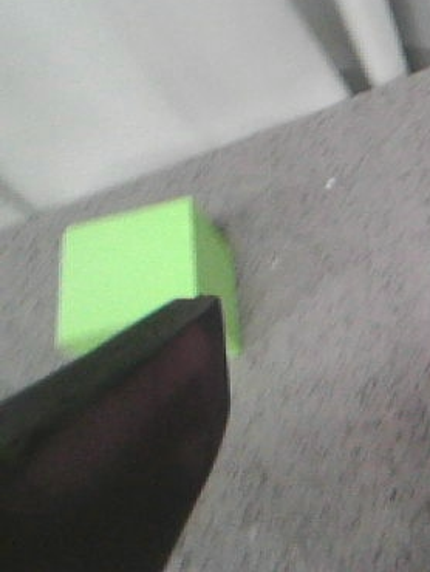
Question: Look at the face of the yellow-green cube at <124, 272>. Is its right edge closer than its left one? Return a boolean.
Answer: True

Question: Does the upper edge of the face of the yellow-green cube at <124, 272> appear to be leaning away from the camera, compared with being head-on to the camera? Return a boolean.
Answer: True

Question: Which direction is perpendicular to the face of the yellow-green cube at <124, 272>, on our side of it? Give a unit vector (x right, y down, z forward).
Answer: (-0.31, -0.45, -0.84)

